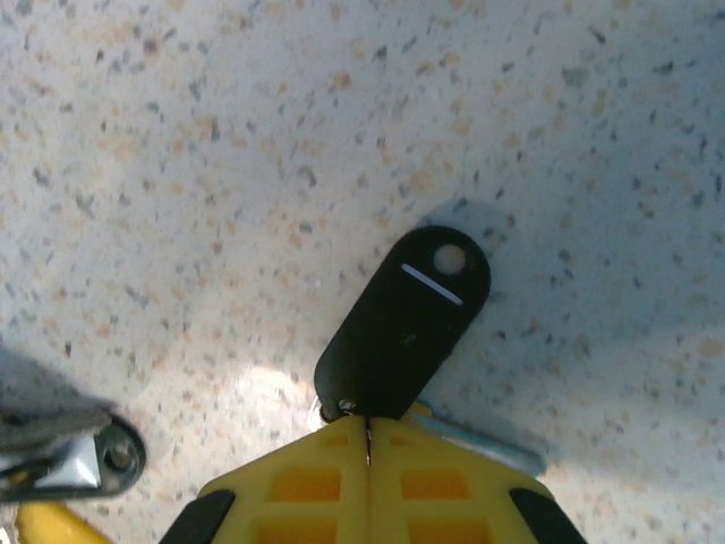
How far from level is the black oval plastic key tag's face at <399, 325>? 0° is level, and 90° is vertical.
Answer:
3°.
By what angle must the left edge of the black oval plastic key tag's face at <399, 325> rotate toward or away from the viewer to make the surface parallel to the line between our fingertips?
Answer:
Turn it 10° toward the viewer.
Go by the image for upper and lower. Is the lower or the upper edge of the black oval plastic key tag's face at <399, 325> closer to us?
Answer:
The upper edge.
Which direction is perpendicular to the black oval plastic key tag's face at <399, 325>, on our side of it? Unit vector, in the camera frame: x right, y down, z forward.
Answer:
(-0.18, 0.19, -0.97)
